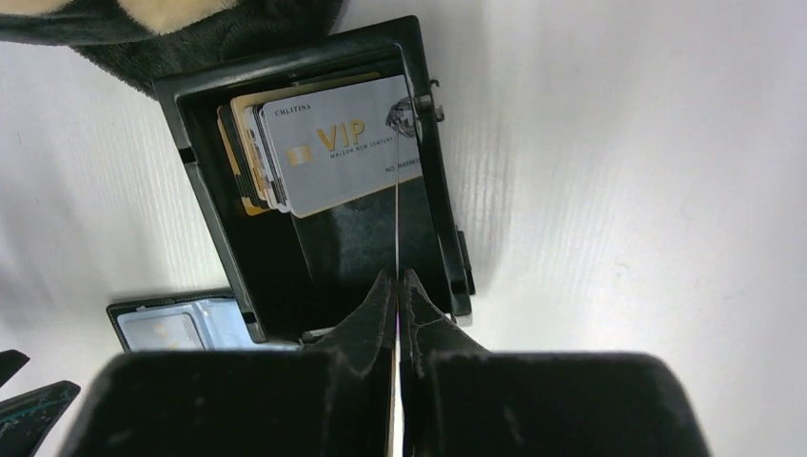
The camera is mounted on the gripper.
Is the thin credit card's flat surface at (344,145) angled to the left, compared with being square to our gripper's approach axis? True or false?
false

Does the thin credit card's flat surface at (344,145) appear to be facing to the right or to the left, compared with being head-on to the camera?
right

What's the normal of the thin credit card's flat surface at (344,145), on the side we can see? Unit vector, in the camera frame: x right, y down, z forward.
(0.51, 0.26, -0.82)

